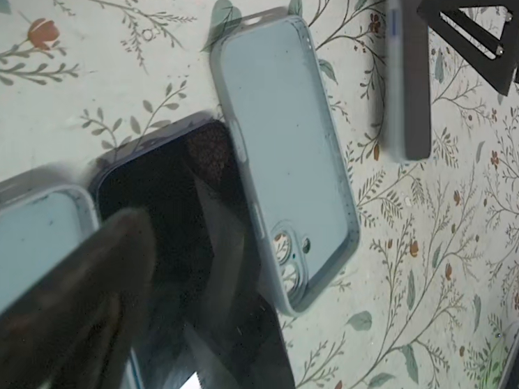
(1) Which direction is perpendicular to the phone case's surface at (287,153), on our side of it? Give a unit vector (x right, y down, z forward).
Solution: x=0.64, y=0.03, z=-0.77
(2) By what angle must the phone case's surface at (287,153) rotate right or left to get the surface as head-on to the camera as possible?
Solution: turn it left by 43°
